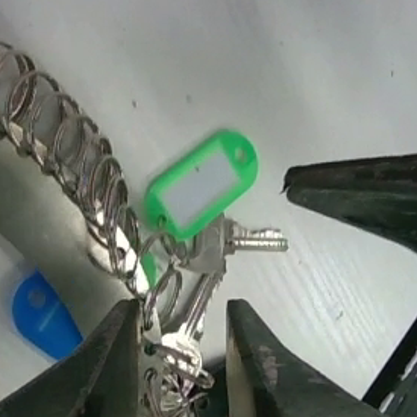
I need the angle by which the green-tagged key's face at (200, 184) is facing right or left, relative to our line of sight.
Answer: 35 degrees right
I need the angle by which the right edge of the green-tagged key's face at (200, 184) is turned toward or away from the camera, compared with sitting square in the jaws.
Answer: 33 degrees away
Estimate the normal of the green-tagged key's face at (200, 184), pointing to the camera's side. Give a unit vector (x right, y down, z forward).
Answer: [0.58, 0.02, -0.81]
